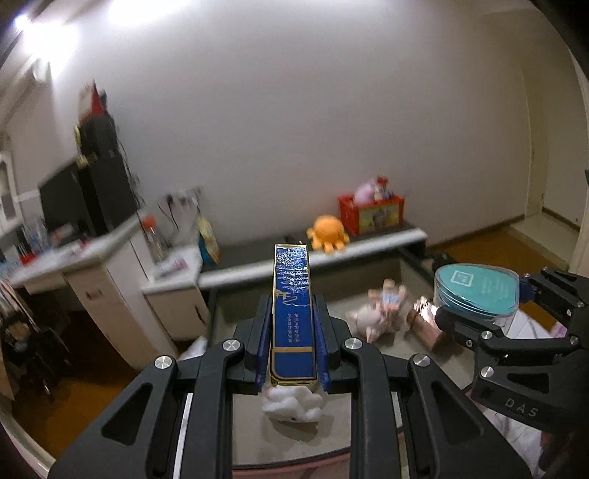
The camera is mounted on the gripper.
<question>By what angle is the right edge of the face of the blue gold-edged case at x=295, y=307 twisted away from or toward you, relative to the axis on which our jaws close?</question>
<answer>away from me by 1 deg</answer>
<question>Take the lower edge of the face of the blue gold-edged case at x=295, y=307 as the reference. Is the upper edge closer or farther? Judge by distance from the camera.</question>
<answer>farther</answer>
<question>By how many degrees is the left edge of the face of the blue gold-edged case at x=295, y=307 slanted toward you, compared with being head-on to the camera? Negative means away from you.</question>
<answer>3</answer>
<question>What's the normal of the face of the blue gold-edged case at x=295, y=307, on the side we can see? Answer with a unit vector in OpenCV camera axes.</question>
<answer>(0.04, -0.75, -0.66)</answer>
